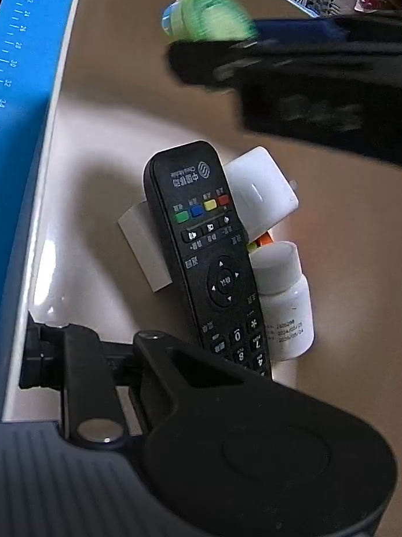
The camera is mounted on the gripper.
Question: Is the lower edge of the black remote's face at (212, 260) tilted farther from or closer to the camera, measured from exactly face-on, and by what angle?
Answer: closer to the camera by 7 deg

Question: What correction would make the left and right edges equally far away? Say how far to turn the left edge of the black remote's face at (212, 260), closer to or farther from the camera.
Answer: turn it farther from the camera by 40 deg

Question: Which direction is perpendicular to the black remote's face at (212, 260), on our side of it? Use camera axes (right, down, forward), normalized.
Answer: [0.63, -0.08, -0.78]

